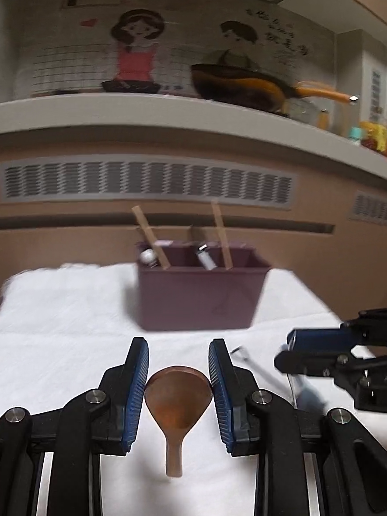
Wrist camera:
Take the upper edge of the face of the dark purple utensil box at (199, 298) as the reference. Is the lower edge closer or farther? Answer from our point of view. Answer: farther
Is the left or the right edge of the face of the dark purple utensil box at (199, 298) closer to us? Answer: left
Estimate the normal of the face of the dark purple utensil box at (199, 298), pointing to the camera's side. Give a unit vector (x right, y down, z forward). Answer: [0.19, 0.44, -0.88]
